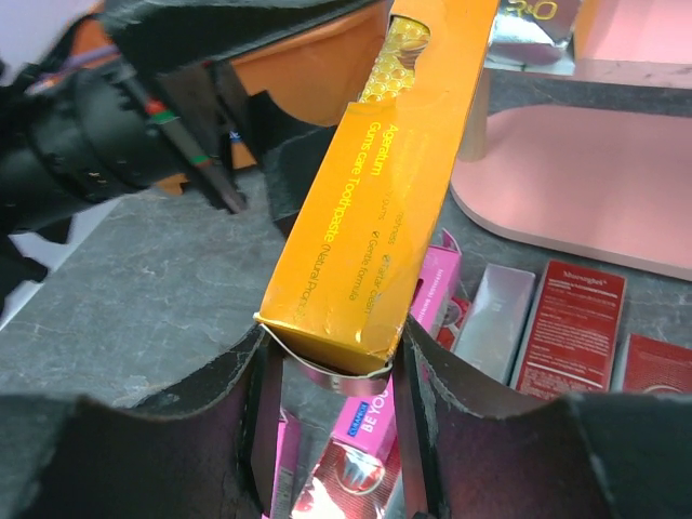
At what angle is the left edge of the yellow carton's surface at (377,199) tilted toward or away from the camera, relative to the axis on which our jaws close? 4° away
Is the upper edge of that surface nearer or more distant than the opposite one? more distant
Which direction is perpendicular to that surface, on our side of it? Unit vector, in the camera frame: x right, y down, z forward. [-0.07, -0.42, -0.91]
